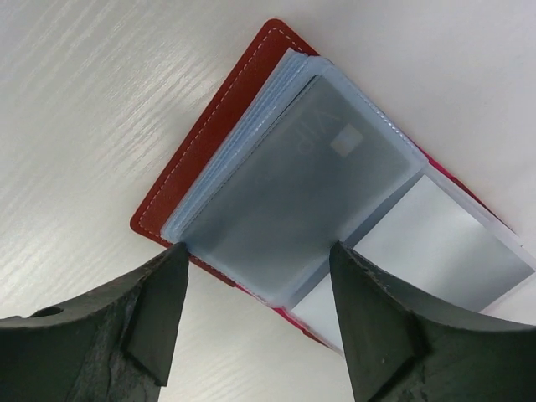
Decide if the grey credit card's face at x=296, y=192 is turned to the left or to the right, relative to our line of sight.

right

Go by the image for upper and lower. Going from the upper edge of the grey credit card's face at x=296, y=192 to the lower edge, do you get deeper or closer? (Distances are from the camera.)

deeper

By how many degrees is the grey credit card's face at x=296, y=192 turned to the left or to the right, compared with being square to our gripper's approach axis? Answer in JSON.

{"direction": "right", "degrees": 5}

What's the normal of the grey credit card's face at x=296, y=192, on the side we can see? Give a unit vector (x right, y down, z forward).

x=0.08, y=0.41, z=-0.91

